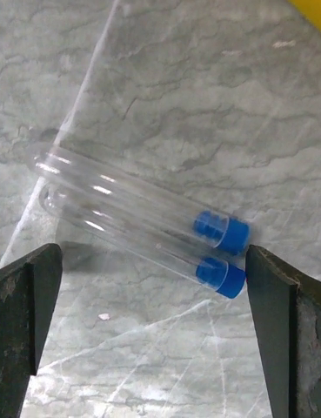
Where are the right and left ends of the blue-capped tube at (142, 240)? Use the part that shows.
(242, 287) and (40, 192)
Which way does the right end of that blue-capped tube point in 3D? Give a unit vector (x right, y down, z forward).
(0.89, 0.43, 0.12)
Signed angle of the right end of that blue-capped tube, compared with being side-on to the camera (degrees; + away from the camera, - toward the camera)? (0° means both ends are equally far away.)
7
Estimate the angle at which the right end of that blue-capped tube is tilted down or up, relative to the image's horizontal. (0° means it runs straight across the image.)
25° down
